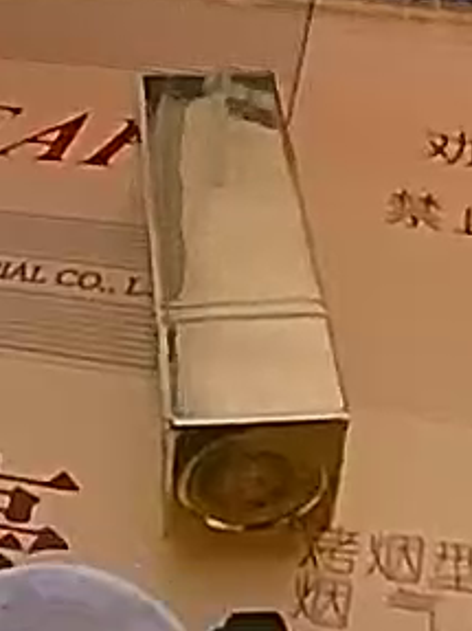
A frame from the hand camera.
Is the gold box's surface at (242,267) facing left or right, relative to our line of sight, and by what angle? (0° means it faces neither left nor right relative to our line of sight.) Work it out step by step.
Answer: Normal (right, down, forward): [-0.05, -0.71, -0.70]
Result: 4° left.
